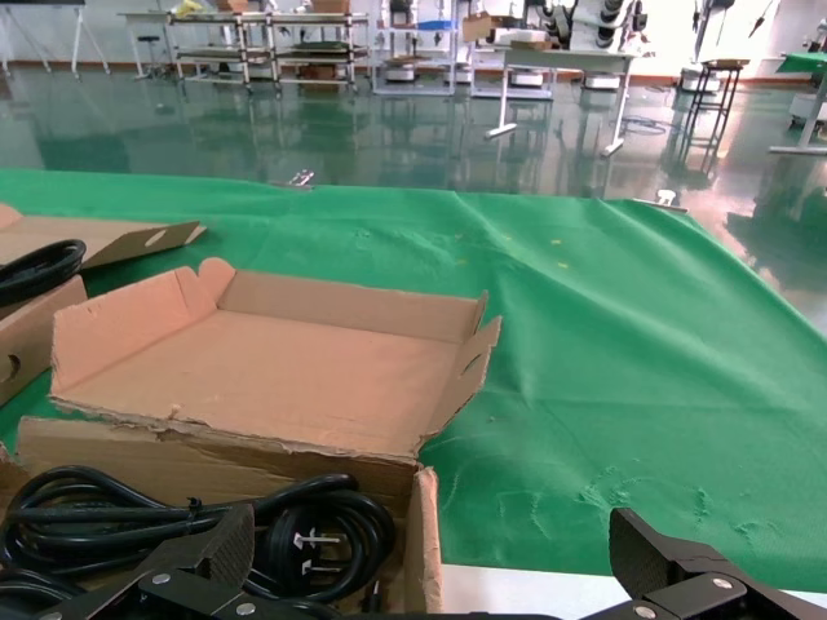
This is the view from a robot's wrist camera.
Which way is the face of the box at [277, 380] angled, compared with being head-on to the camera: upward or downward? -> Upward
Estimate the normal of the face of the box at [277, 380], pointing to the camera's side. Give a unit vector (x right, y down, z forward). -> x=0.05, y=-0.94, z=-0.35
